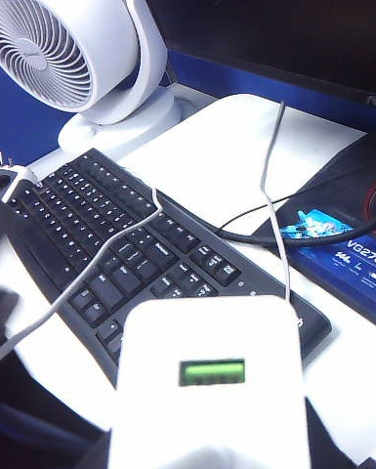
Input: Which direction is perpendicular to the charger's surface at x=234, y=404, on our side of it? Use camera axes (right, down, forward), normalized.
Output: [-0.15, -0.45, -0.88]
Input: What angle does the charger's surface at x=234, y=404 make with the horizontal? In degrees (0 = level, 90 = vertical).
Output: 21 degrees
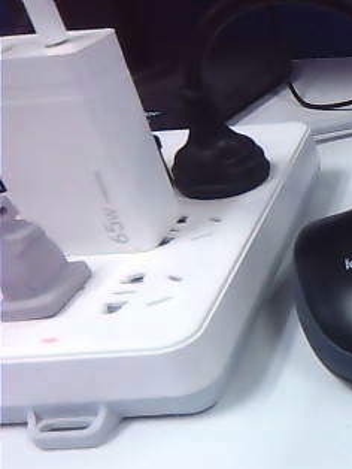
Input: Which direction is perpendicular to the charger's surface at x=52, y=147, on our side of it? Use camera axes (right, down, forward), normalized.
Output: [-0.29, 0.48, -0.83]
